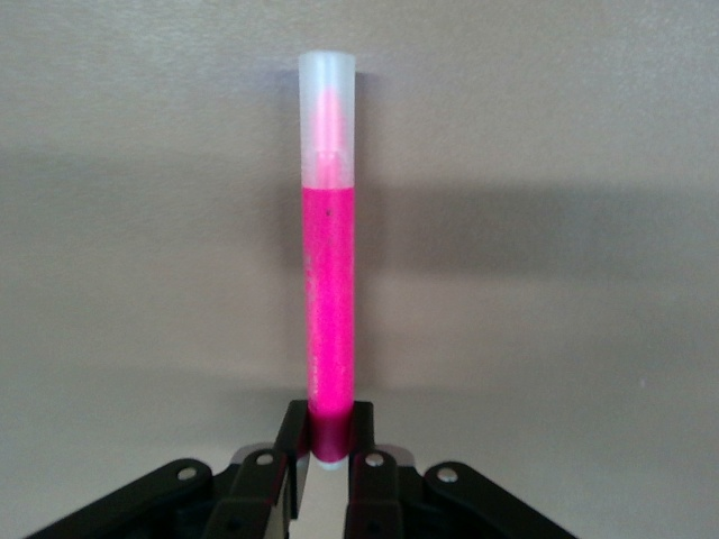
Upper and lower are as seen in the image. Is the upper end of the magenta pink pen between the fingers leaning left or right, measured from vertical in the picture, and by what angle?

Left by 1 degree

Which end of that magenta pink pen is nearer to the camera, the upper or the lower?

The upper end

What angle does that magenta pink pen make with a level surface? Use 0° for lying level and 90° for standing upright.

1 degree

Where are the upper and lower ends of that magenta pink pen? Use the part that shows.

(327, 51) and (331, 464)

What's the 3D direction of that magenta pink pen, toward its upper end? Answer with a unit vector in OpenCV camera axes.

[0.01, -0.95, -0.30]

